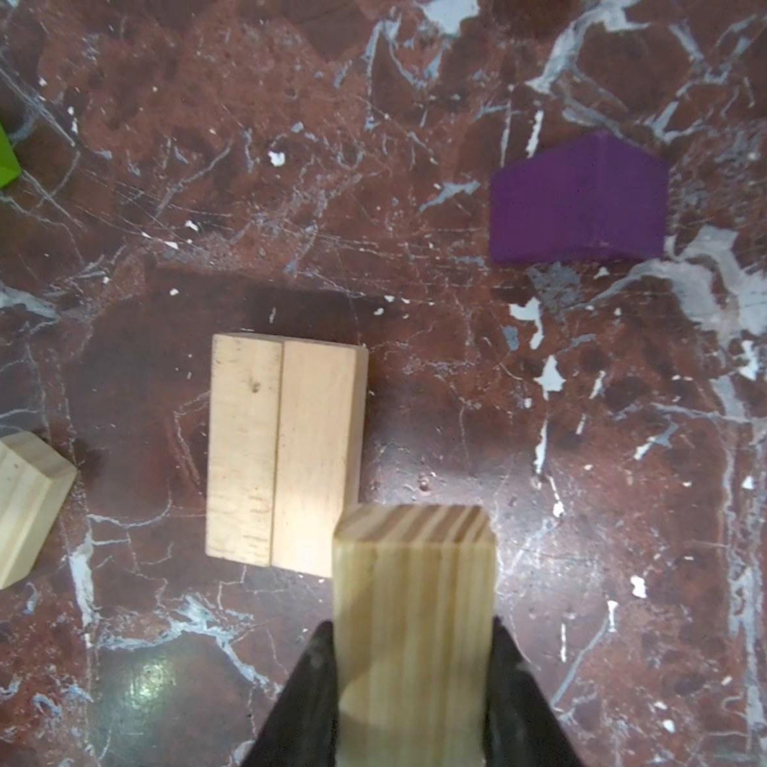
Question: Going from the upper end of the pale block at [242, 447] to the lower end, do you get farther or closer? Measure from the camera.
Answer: Farther

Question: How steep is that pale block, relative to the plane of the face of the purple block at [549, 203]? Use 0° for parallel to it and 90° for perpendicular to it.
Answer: 6°

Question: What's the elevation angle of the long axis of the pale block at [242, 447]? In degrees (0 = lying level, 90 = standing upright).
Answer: 0°

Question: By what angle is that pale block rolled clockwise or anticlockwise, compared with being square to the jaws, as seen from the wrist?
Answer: Clockwise by 7°

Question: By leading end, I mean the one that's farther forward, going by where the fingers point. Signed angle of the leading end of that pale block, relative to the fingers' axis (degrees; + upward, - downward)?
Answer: 73

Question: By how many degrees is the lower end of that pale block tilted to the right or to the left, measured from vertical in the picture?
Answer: Left by 4°

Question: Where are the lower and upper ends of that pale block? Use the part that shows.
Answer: [235, 567] and [249, 335]

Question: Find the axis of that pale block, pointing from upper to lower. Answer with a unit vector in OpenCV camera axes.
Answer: [-0.11, 0.98, 0.15]

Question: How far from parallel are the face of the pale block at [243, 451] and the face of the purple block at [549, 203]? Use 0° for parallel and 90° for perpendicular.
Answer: 46°

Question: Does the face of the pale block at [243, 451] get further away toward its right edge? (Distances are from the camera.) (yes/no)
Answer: No

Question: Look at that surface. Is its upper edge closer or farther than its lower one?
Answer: Closer

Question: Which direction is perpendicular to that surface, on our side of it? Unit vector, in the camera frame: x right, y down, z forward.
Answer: [-0.20, 0.12, -0.97]

